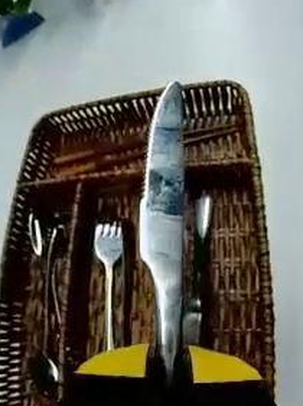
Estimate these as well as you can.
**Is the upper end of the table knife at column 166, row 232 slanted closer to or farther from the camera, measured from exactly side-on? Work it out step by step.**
Ends: upper column 164, row 83; lower column 168, row 382
Axis, lower to upper (right, down, forward): x=0.01, y=-0.92, z=0.39
Result: Farther.

